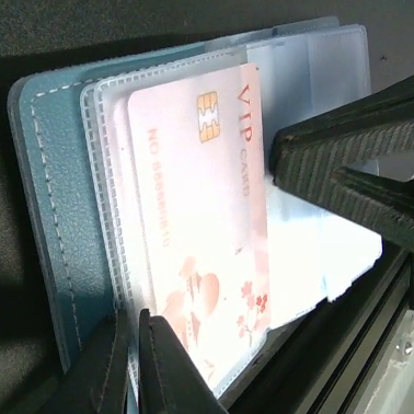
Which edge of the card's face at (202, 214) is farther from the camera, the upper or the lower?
Lower

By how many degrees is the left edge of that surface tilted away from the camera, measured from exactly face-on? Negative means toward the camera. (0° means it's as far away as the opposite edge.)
-52

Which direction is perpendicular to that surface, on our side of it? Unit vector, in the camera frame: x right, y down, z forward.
x=0.79, y=0.13, z=-0.60

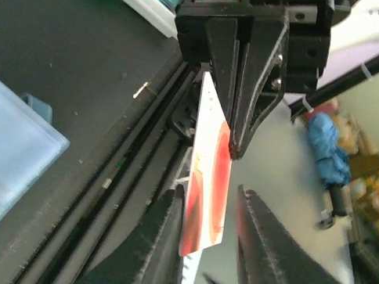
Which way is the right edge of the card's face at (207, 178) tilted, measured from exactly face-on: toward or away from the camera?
Away

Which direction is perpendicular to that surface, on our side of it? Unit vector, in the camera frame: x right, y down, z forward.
x=0.96, y=0.09, z=-0.28

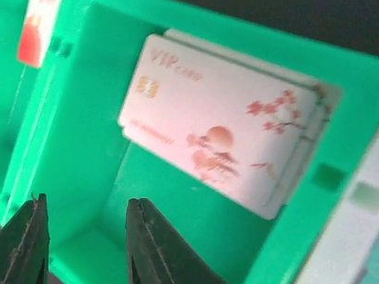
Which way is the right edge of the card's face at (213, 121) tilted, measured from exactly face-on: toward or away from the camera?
Toward

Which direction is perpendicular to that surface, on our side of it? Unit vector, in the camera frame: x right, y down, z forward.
x=-0.44, y=0.12, z=-0.89

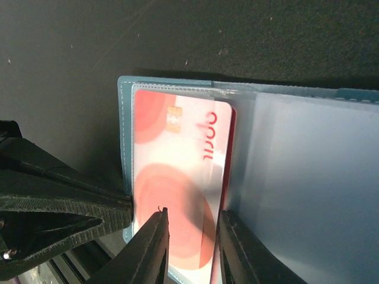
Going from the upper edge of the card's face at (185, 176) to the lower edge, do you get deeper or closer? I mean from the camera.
Deeper

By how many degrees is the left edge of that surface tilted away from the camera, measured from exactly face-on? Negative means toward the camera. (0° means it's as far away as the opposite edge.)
41

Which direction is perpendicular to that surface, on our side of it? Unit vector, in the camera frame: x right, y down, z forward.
x=-0.62, y=0.13, z=-0.77

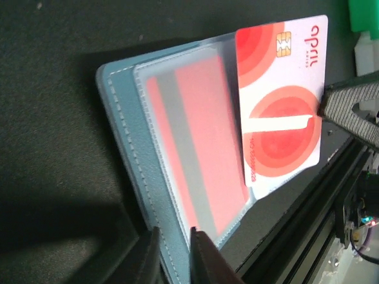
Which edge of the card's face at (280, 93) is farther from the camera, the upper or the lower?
Lower

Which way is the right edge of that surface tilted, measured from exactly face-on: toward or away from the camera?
Away

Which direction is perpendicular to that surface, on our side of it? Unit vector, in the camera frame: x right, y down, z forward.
x=0.34, y=0.29, z=-0.90

